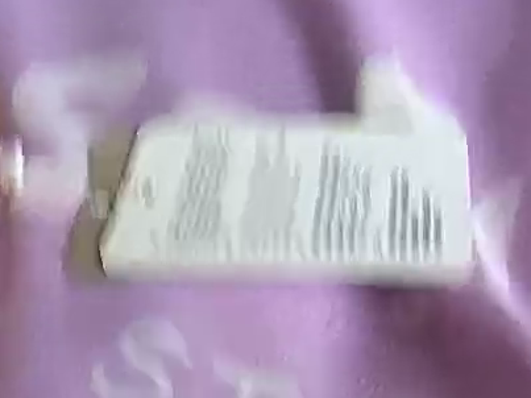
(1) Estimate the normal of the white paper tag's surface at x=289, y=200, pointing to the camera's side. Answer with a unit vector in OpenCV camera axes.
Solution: [-0.18, -0.65, -0.74]
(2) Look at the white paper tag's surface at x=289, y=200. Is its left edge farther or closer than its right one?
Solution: farther
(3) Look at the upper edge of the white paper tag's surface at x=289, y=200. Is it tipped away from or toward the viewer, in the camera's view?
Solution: away
